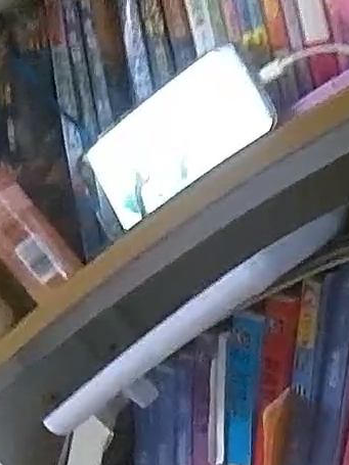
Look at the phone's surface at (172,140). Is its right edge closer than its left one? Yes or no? Yes.
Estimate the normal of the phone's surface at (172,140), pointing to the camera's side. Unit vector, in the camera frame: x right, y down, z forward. (-0.58, 0.03, -0.82)
